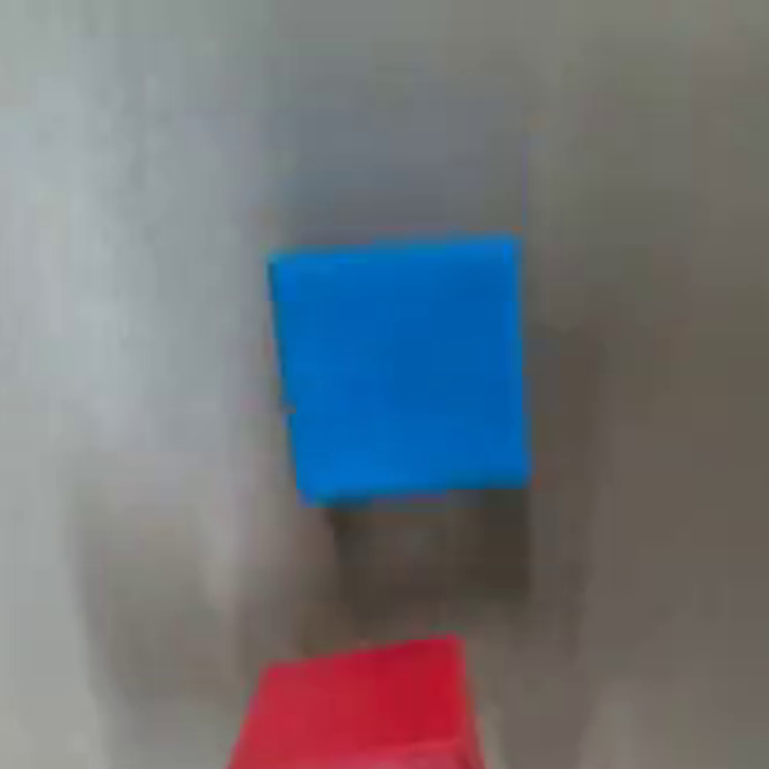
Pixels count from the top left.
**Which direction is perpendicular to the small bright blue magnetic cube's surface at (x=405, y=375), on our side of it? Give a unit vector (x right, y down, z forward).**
x=0.03, y=0.10, z=-0.99

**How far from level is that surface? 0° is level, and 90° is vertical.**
2 degrees.

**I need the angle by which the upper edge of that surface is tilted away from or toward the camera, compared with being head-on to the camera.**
Toward the camera by 5 degrees.

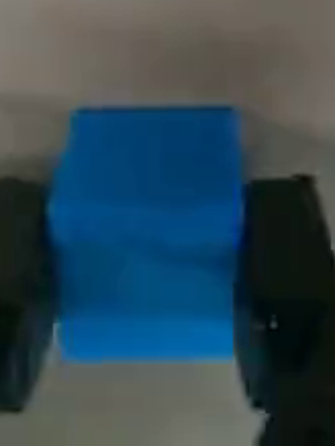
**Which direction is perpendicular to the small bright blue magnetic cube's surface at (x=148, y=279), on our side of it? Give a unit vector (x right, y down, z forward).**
x=-0.05, y=0.63, z=-0.78

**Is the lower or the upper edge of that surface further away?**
The lower edge.

